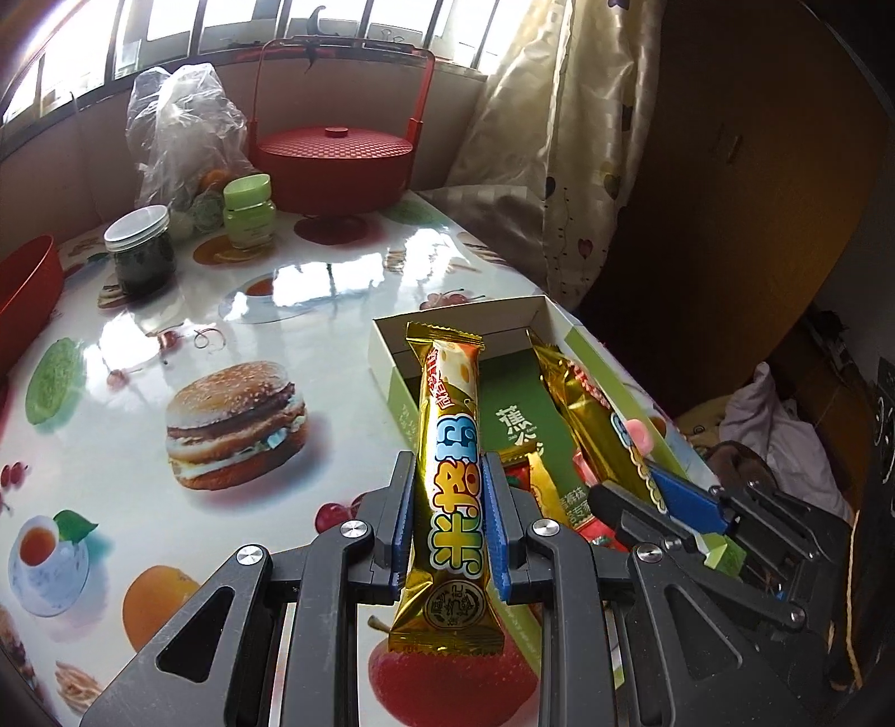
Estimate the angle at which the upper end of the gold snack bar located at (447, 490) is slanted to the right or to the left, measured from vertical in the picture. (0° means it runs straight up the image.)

0 deg

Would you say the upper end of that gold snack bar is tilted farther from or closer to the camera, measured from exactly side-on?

Farther

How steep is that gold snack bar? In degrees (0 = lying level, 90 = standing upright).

3 deg

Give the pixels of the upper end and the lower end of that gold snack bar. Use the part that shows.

(448, 322) and (446, 655)

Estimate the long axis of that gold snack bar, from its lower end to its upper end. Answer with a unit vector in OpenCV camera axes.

(0.00, -0.77, 0.64)

